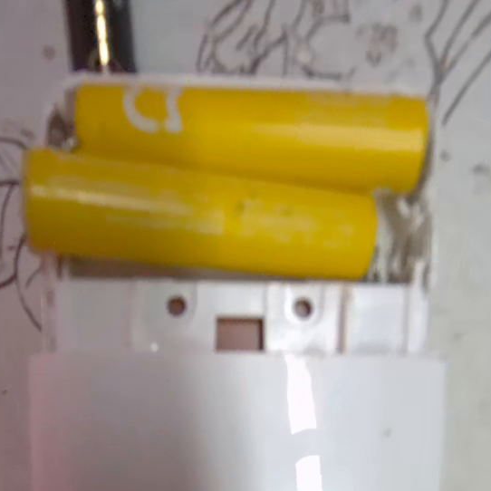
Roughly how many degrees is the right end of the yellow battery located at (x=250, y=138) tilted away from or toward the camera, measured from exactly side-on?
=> 3° away.
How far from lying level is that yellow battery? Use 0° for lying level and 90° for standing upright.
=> 20°.
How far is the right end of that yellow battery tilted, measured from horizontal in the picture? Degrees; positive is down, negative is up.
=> 7
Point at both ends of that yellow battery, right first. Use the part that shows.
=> (x=425, y=160) and (x=73, y=117)
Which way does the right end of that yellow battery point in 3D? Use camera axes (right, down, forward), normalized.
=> x=0.99, y=0.10, z=0.05
